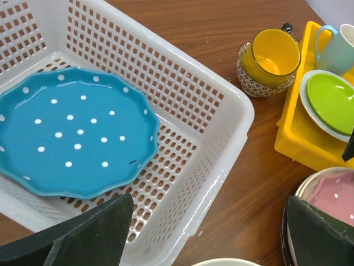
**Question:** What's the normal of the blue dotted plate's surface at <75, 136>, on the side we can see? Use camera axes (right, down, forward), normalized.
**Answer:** (0.21, -0.53, -0.82)

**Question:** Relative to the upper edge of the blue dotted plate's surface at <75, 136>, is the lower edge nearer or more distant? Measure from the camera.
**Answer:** Nearer

